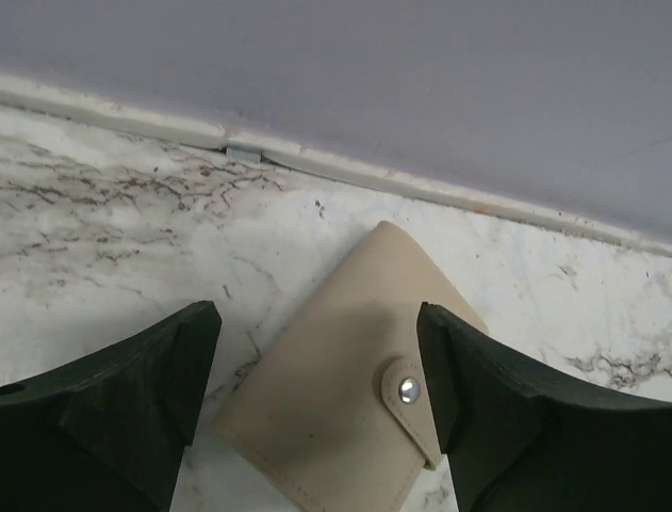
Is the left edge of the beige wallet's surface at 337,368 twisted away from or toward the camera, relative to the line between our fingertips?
toward
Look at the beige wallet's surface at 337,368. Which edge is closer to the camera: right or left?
left
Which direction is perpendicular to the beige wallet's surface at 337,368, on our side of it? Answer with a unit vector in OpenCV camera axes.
(0.35, -0.29, -0.89)
